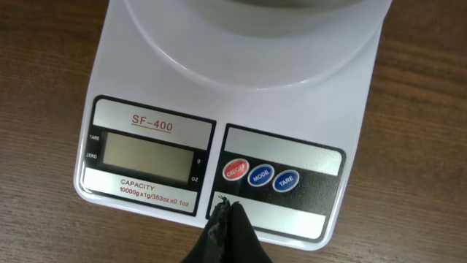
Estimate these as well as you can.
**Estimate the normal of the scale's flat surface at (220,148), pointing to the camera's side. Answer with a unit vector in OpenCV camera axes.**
(-0.01, 0.07, -1.00)

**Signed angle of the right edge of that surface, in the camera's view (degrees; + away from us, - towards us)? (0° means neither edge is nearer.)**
-4

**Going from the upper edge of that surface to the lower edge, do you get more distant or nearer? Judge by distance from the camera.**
More distant.

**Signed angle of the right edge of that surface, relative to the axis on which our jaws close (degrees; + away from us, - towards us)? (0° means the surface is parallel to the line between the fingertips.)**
-1

